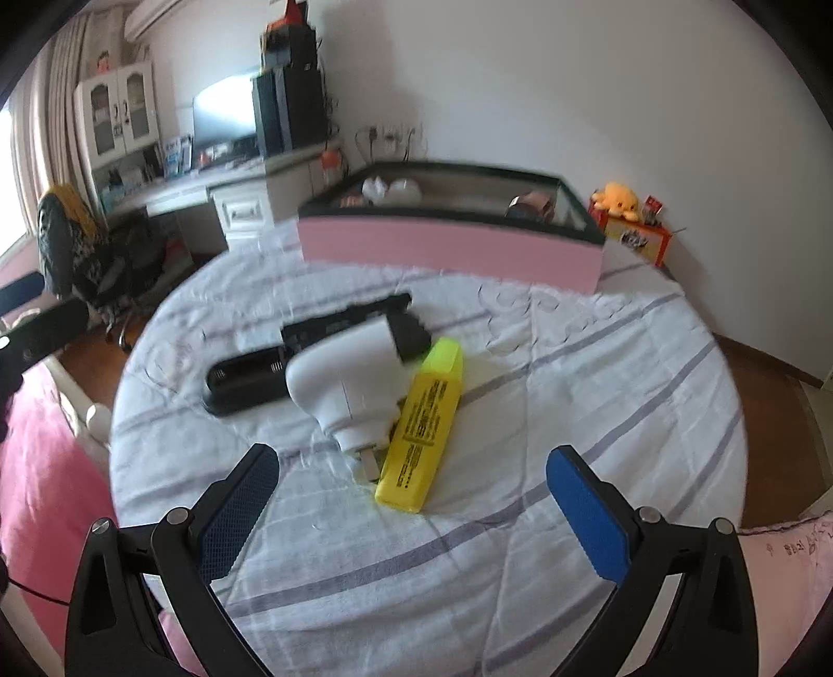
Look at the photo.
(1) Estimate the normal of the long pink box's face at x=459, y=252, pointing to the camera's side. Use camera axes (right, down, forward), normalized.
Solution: x=-0.22, y=0.61, z=-0.76
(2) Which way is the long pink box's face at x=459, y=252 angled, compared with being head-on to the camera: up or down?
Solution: down
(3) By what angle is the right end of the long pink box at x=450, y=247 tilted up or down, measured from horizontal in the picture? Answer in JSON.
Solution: {"direction": "down", "degrees": 7}
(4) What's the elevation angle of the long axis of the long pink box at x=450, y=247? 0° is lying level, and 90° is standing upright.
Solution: 1 degree
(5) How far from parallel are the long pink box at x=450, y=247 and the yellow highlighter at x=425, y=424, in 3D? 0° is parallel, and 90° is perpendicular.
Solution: 87 degrees
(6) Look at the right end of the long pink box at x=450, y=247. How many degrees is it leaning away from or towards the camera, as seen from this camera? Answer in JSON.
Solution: {"direction": "towards", "degrees": 7}
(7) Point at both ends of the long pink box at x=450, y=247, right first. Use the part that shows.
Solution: x=600, y=273 and x=297, y=238
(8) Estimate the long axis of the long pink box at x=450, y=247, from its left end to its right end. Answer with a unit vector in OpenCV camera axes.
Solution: x=0.97, y=0.14, z=-0.17
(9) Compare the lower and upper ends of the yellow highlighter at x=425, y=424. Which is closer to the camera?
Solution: lower
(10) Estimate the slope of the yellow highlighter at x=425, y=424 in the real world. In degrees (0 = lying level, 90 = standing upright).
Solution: 3 degrees
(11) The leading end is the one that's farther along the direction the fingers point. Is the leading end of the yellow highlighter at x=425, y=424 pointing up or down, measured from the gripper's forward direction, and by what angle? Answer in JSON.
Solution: {"direction": "up", "degrees": 32}
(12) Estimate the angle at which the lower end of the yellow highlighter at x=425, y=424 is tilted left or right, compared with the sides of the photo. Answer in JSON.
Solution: {"direction": "left", "degrees": 18}
